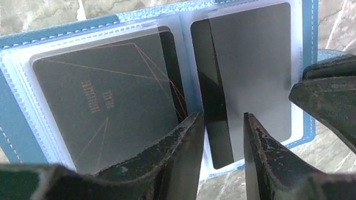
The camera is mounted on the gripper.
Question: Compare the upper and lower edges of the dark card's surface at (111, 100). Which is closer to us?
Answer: The upper edge

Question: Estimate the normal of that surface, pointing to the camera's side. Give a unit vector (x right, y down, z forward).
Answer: (0.23, 0.36, -0.90)

